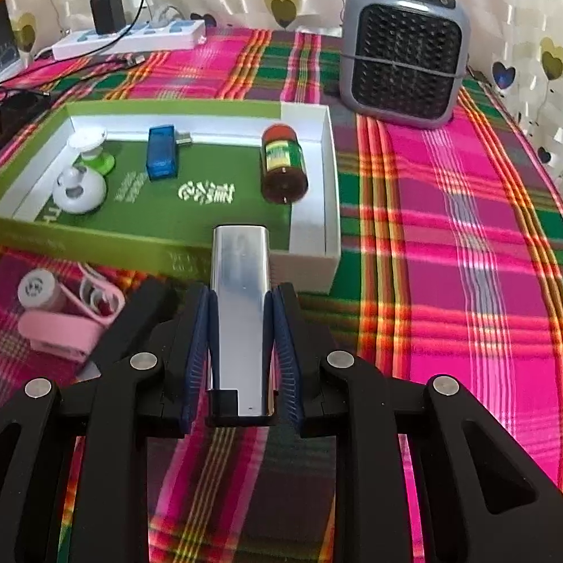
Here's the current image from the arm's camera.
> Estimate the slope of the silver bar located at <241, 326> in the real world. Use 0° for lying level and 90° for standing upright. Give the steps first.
Ends: upper <240, 225>; lower <242, 426>
Axis, lower to upper (right, down, forward): x=-0.07, y=-0.92, z=0.39
Up: x=0.06, y=-0.53, z=-0.85
Result: 9°
